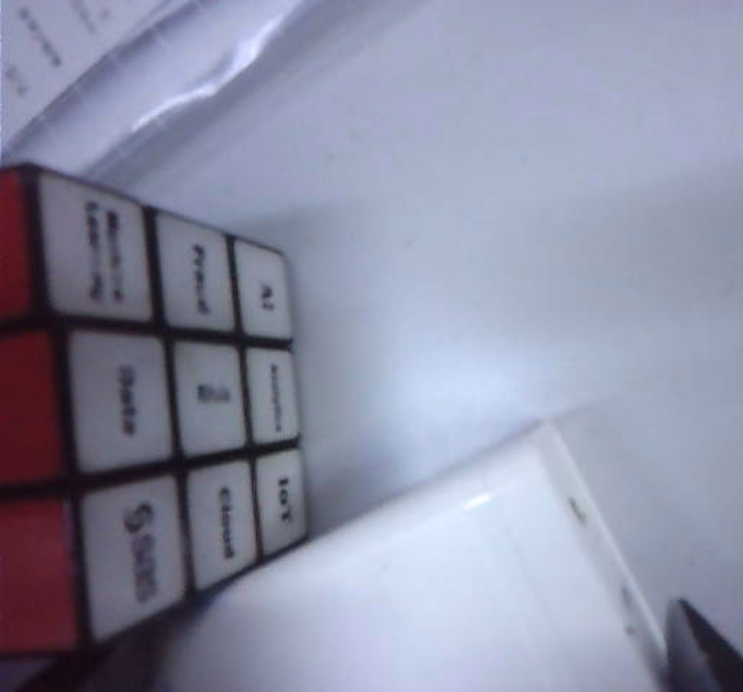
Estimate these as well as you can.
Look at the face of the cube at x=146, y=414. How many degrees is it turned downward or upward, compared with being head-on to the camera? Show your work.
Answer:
Normal (right, down, forward): [0.92, -0.13, -0.37]
Result: 8 deg upward
